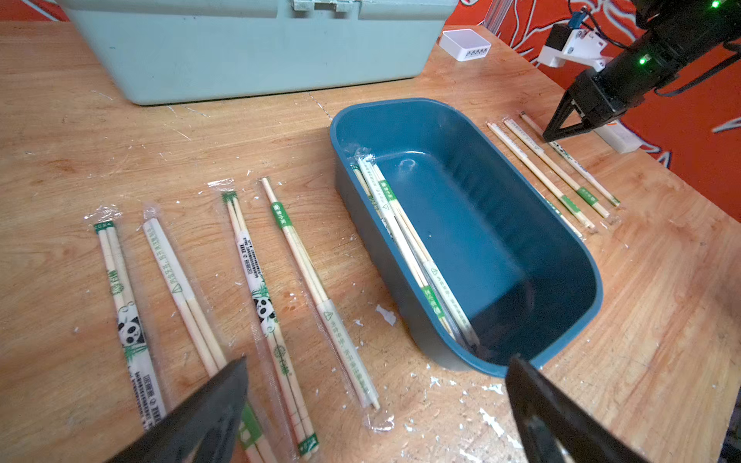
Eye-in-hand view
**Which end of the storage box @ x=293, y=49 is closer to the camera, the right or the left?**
the left end

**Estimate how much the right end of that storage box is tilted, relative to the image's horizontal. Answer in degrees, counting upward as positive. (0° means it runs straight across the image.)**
3

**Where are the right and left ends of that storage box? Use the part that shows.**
x=453, y=40 and x=88, y=61

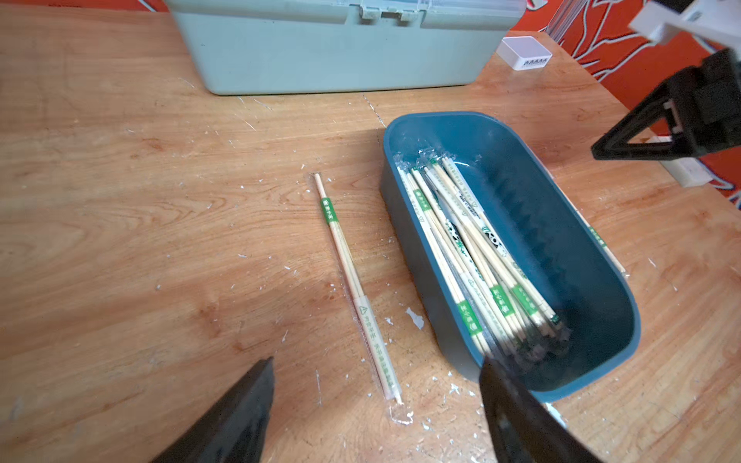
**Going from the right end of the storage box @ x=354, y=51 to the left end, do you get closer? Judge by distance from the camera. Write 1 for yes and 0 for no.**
1

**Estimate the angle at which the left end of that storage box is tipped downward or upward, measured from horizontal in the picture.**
2° downward

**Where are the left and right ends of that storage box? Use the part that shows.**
x=184, y=56 and x=516, y=47

